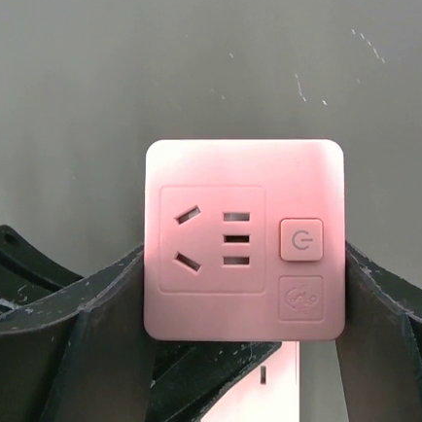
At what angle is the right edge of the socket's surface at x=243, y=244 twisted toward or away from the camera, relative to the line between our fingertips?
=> 2 deg toward the camera
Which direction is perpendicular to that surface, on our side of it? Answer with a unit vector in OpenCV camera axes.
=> (-0.14, -0.06, -0.99)
